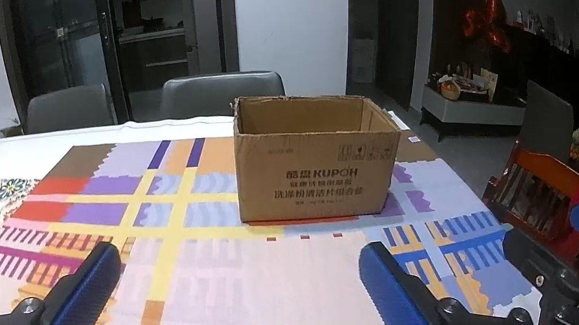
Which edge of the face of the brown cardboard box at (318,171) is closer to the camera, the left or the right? the left edge
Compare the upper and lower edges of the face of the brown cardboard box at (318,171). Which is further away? the lower edge
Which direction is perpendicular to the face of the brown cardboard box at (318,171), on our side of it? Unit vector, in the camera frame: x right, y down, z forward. x=0.11, y=0.53, z=-0.84
